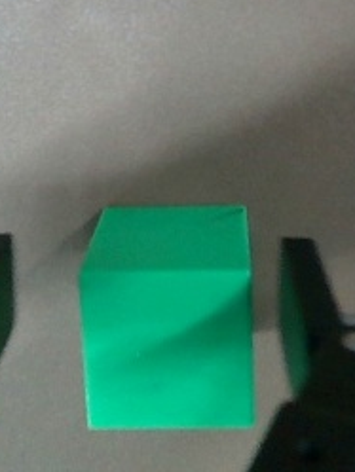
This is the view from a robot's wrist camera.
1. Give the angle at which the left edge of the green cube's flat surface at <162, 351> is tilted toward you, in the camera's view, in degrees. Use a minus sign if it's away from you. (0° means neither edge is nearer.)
-6
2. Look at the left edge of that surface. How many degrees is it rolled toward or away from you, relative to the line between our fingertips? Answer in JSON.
{"direction": "away", "degrees": 3}
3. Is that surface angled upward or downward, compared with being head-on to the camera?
down
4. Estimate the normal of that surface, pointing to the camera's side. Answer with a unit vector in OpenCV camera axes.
[-0.07, 0.34, -0.94]
